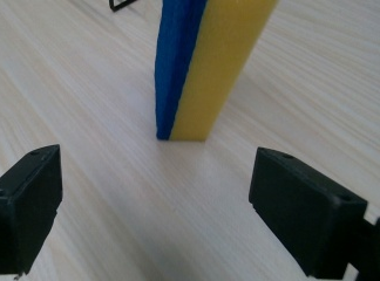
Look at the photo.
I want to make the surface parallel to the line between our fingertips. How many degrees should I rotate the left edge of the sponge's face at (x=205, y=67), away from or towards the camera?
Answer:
0°.
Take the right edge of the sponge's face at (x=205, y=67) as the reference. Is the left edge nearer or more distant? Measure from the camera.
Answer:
Nearer.
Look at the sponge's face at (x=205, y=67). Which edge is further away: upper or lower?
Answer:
The lower edge.
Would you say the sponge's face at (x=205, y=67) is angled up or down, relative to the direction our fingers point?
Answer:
Down.
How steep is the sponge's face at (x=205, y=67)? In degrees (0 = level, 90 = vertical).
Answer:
88°.
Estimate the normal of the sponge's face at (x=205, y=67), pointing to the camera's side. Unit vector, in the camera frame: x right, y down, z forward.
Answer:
x=0.11, y=0.86, z=-0.50
